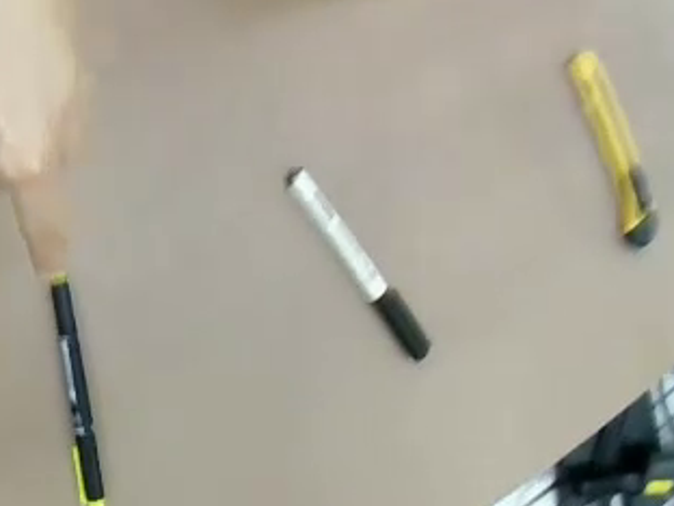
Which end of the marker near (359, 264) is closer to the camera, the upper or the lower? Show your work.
Ends: upper (290, 173); lower (424, 358)
Axis, lower to upper (right, down, forward): (-0.58, -0.77, -0.27)
Result: Upper
